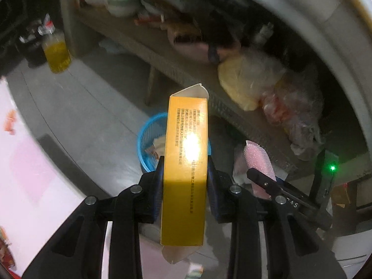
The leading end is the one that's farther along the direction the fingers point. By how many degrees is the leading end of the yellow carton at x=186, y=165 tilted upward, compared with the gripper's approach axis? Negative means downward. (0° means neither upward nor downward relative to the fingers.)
57
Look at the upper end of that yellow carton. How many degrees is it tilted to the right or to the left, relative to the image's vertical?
right by 4 deg
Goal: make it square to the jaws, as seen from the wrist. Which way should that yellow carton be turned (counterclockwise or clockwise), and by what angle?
turn it CCW by 5 deg
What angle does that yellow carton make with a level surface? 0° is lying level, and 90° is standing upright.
13 deg
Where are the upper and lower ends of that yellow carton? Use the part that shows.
x=191, y=83 and x=180, y=246
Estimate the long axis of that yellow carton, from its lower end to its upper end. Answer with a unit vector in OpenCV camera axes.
(0.07, -0.98, 0.20)
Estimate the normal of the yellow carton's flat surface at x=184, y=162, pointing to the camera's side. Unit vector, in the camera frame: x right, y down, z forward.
(0.07, -0.20, -0.98)
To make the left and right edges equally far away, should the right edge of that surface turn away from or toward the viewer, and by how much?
turn it toward the viewer by 4 deg
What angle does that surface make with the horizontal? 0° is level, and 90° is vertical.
18 deg
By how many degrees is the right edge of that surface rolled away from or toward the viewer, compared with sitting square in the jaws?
away by 2 deg
